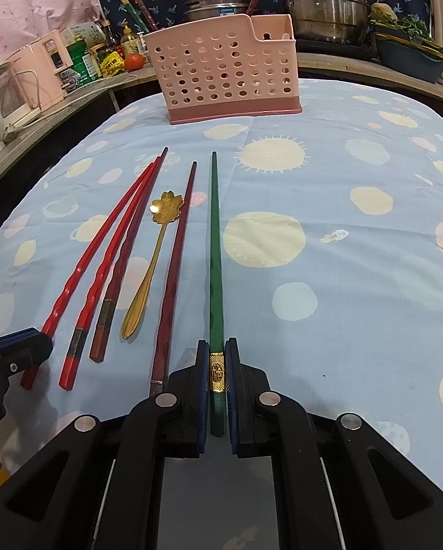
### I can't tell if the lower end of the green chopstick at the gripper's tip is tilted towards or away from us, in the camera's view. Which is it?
towards

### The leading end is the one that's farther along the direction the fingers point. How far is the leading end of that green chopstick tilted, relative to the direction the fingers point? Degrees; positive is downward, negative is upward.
-38

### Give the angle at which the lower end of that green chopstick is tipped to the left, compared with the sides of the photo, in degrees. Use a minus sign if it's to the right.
-1

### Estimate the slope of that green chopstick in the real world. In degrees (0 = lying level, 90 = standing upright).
3°

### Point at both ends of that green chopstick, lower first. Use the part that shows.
(218, 436) and (214, 152)

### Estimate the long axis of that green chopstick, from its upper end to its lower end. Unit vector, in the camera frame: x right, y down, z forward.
(0.02, 0.78, -0.63)

